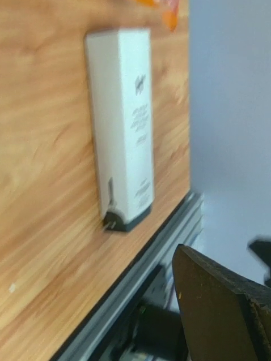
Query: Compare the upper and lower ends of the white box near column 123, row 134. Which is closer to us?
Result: upper
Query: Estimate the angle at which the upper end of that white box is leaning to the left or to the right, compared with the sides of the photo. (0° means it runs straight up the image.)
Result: 2 degrees left
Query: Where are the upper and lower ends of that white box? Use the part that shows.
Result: column 119, row 29 and column 127, row 231
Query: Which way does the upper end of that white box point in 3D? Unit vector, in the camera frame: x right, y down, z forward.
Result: [-0.03, -0.95, -0.31]
